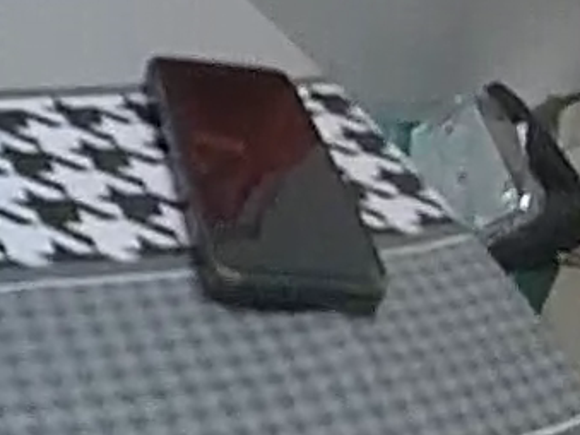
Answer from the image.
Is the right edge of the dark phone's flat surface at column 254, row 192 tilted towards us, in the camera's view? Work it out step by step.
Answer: Normal (right, down, forward): x=0.28, y=-0.80, z=-0.52
Result: No.
